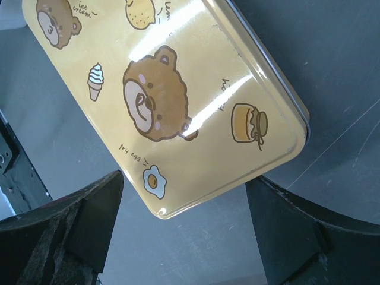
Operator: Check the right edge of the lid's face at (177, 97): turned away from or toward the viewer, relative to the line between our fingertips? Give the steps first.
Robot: Normal (right, down, forward): [-0.44, 0.26, -0.86]
Line between the fingertips: [1.00, 0.01, 0.01]
Result: toward the viewer
